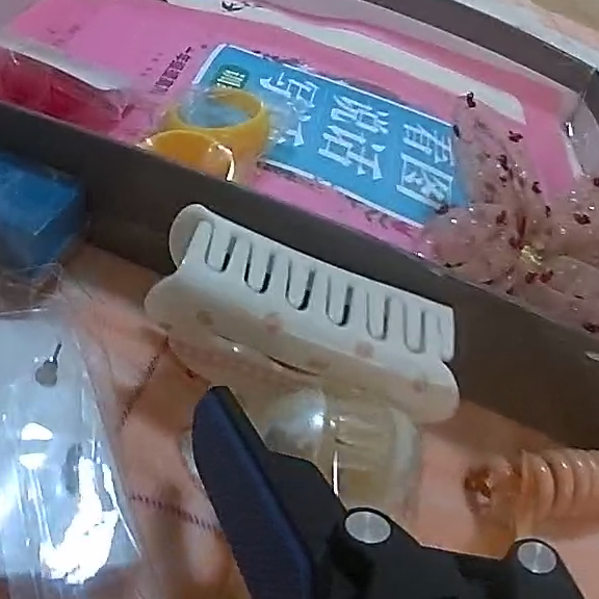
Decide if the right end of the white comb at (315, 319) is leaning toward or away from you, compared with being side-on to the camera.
Away from me.
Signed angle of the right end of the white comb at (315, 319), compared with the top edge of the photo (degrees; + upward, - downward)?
-21
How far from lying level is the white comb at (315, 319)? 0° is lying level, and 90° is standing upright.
2°.
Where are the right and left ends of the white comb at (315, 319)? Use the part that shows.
(469, 379) and (159, 260)
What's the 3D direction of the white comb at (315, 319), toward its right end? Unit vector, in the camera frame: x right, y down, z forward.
[0.92, 0.35, 0.16]
